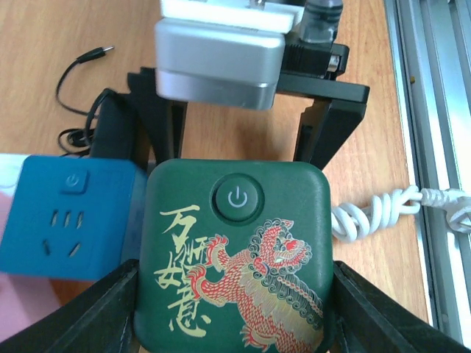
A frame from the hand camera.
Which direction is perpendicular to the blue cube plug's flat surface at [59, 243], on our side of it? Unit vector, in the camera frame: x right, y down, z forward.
x=0.01, y=-0.27, z=-0.96
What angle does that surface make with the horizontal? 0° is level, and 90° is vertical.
2 deg
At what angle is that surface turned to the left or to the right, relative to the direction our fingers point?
right by 1 deg
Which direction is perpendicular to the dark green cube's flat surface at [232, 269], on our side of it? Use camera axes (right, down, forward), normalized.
x=-0.02, y=-0.21, z=-0.98
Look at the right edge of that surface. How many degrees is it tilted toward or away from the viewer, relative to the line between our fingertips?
toward by 1 deg
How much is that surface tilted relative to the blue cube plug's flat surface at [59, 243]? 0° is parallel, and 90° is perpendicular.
4 deg
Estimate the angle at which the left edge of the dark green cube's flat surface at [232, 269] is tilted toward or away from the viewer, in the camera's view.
away by 2 deg
